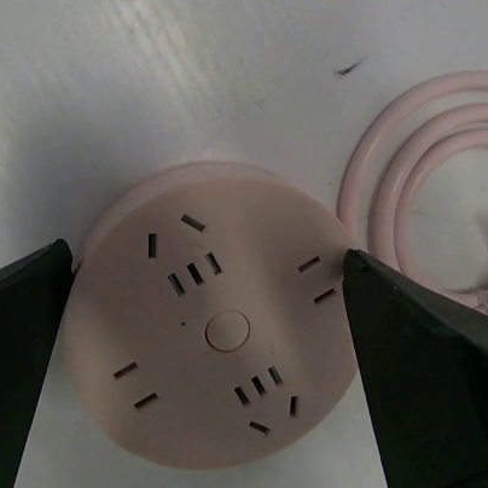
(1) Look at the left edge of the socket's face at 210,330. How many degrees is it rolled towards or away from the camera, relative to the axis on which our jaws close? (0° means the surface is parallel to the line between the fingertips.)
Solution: Towards the camera by 11°.
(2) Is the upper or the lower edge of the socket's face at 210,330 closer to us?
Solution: The upper edge.
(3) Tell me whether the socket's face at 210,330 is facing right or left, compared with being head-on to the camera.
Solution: Right.
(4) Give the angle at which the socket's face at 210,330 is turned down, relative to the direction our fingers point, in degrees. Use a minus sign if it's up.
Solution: -41
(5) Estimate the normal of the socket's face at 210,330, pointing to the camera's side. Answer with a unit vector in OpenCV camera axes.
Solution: x=0.22, y=0.25, z=-0.94
